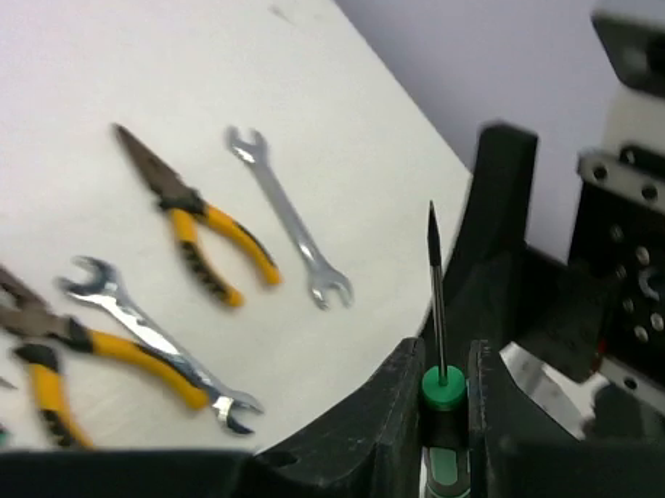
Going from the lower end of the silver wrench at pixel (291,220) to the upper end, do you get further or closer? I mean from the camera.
further

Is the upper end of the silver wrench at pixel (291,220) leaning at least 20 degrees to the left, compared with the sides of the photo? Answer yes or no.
yes

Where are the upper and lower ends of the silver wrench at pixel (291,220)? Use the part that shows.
(236,123) and (341,310)

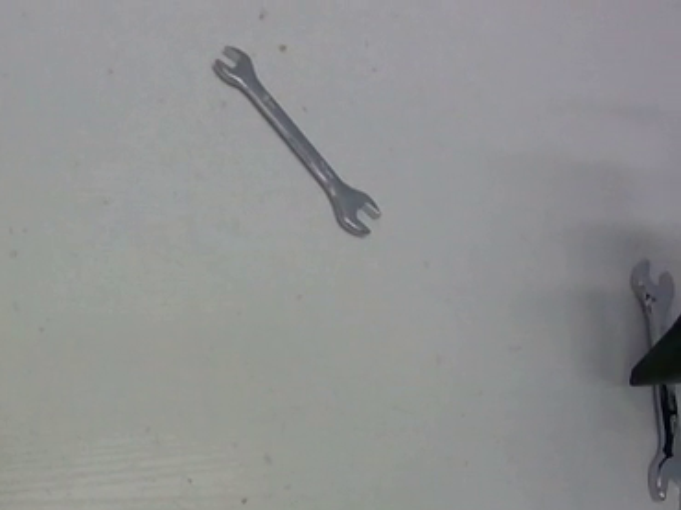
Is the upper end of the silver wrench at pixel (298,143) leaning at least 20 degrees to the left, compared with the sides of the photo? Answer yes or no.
yes

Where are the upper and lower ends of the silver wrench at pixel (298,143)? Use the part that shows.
(222,51) and (371,231)

